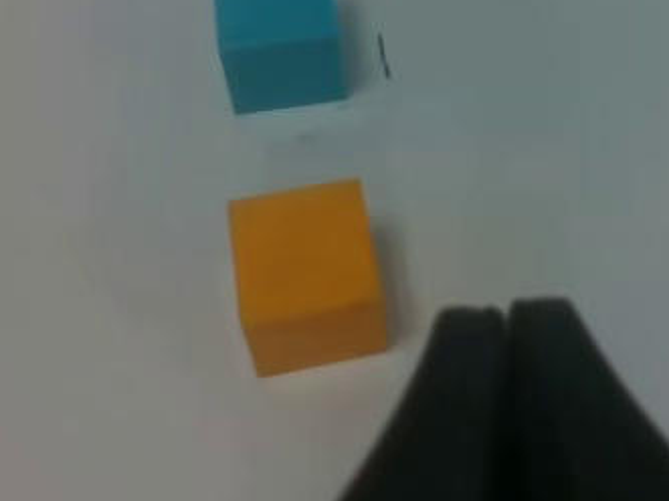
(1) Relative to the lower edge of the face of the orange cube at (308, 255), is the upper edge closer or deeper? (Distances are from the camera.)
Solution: Deeper.
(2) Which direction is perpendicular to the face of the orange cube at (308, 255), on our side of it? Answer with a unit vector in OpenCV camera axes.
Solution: [-0.06, -0.42, -0.91]
